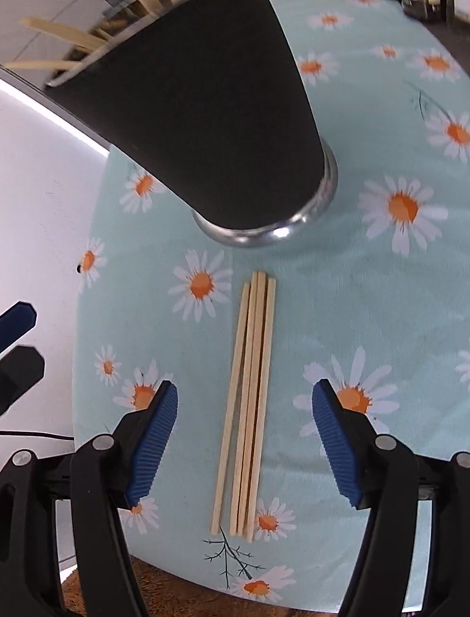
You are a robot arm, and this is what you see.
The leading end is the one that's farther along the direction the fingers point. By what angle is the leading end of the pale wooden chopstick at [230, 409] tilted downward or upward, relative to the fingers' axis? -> 69° up
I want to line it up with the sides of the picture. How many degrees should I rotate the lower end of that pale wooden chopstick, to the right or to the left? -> turn it 8° right
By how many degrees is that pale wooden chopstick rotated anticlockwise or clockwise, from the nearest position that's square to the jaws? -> 8° clockwise
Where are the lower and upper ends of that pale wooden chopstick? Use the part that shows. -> [213, 535] and [247, 282]
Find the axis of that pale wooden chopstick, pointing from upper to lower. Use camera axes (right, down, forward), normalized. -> x=-0.14, y=0.98, z=-0.12
